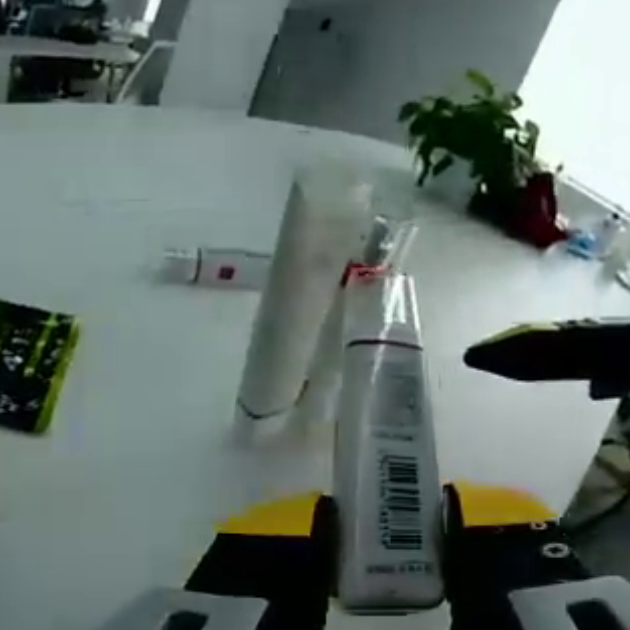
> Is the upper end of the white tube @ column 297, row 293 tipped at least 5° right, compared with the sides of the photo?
Yes.
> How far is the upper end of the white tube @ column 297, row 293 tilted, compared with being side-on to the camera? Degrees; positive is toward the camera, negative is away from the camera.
31
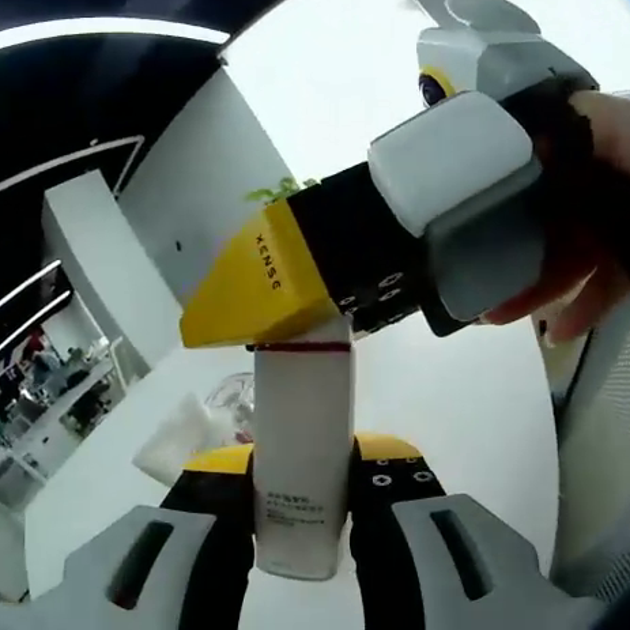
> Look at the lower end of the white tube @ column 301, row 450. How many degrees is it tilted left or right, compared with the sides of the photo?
Left by 1°.
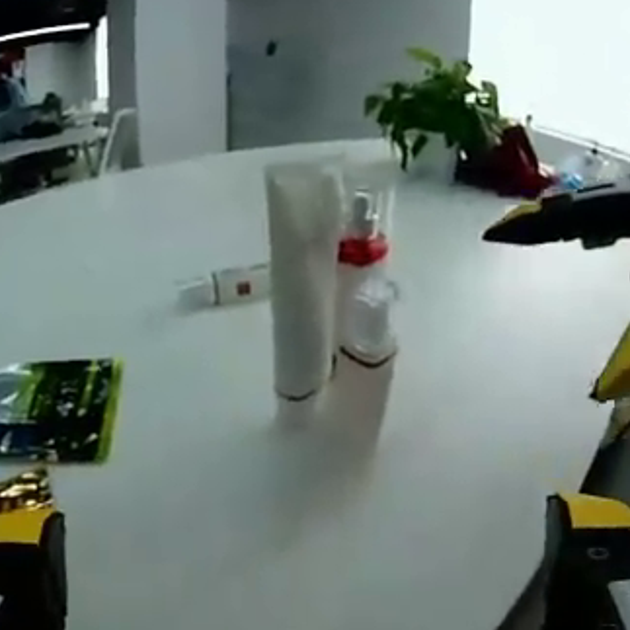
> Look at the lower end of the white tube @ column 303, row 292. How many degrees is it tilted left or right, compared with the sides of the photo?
Left by 2°.
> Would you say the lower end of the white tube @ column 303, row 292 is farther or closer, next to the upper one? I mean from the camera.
Farther.
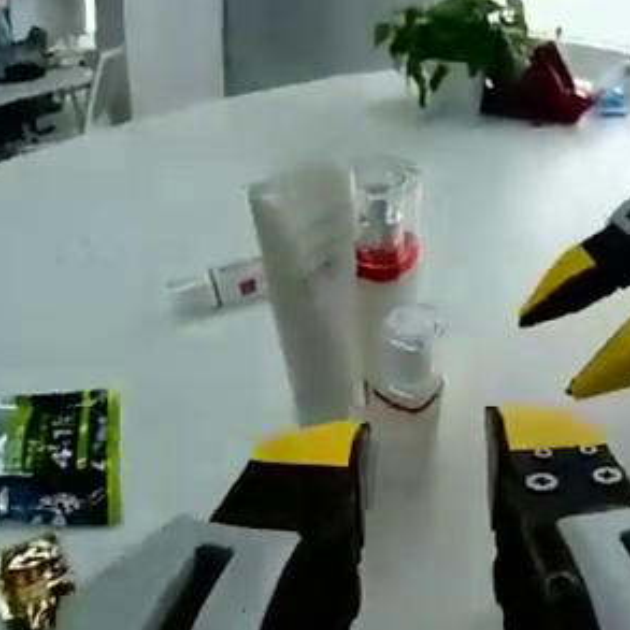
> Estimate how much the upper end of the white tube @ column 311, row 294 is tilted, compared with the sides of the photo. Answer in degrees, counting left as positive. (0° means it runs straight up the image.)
7
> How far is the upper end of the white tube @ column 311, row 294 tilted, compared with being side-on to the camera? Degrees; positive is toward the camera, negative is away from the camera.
36
